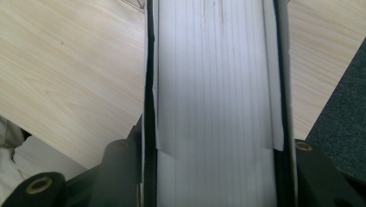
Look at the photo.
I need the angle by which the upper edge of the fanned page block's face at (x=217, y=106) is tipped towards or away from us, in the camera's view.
3 deg away from us.

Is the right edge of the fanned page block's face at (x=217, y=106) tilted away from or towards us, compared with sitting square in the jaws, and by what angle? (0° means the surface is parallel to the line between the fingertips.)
1 deg towards us.

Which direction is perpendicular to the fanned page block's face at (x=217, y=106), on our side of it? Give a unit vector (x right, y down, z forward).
x=-0.01, y=-0.07, z=-1.00

